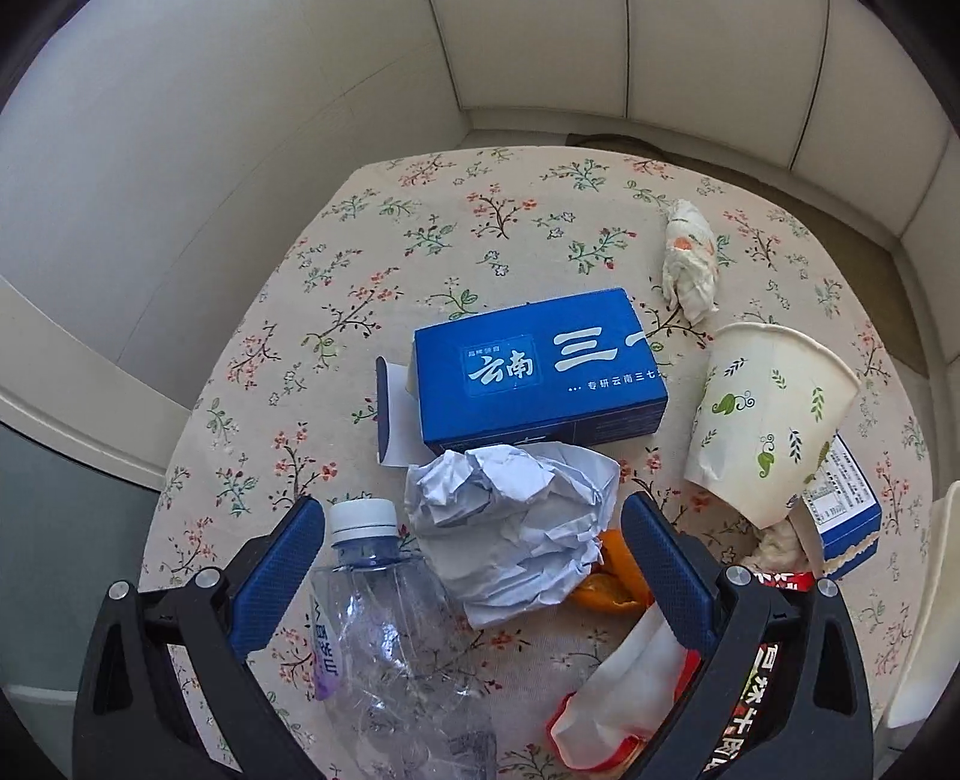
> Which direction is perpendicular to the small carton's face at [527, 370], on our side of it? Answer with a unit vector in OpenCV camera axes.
(-0.18, -0.32, -0.93)
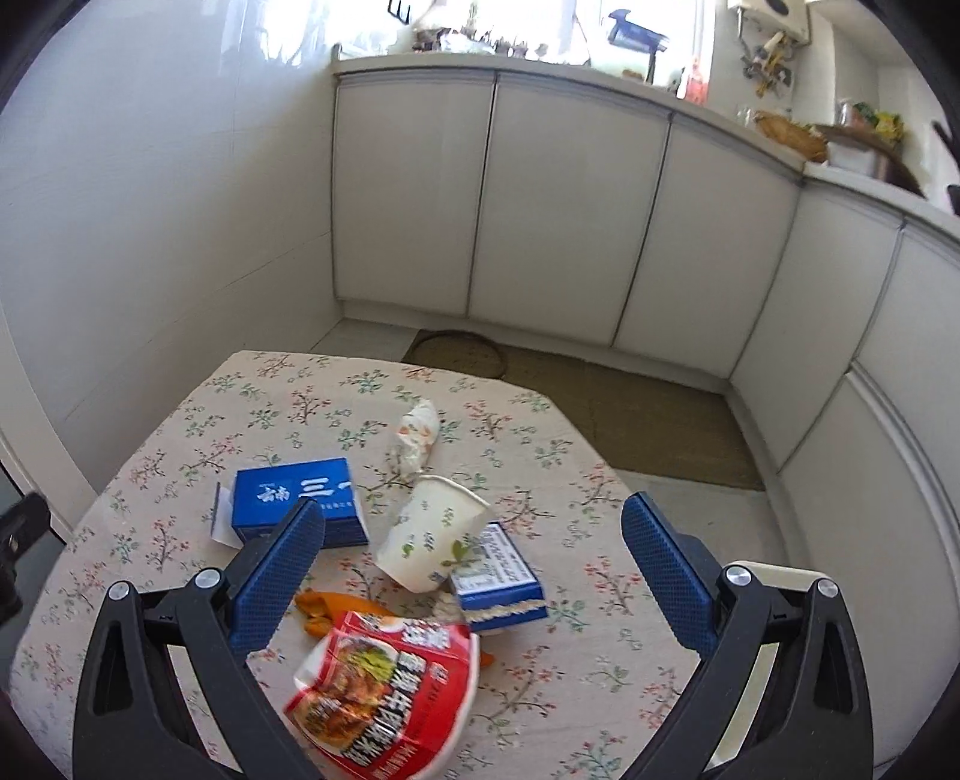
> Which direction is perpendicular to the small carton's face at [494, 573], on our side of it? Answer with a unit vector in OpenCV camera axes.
(0.06, -0.98, -0.20)
